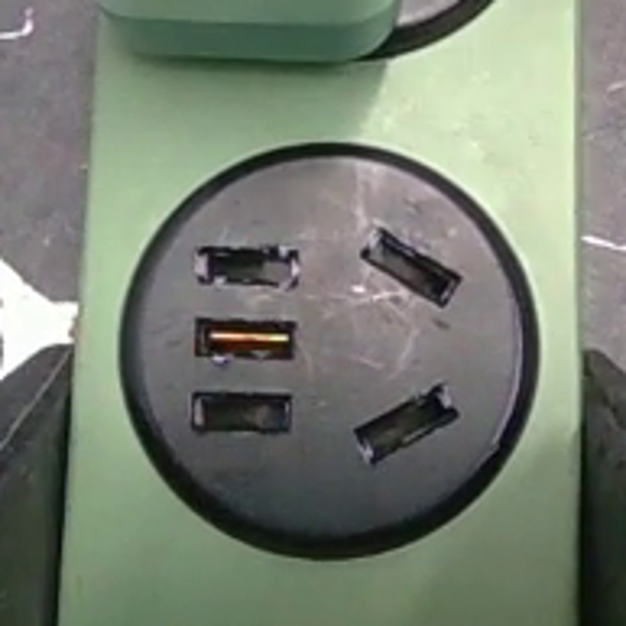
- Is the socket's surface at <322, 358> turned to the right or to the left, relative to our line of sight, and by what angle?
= 0 deg
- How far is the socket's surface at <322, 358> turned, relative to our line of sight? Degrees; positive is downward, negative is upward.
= -3
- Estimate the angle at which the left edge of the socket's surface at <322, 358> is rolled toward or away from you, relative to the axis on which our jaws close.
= toward me by 1 deg
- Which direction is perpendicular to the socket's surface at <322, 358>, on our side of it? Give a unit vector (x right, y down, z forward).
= x=-0.01, y=-0.09, z=-1.00
